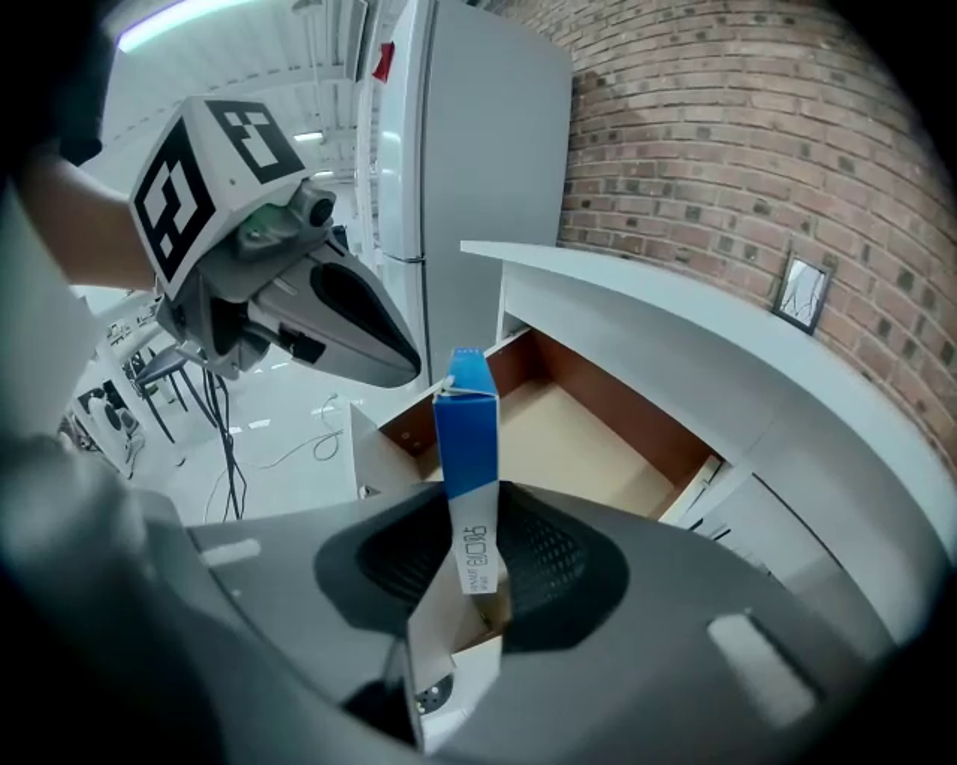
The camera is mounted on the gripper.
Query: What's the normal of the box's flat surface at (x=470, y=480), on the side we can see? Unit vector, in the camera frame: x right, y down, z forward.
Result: (0.05, 0.30, -0.95)
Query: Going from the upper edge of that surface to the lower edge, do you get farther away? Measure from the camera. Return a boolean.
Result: true
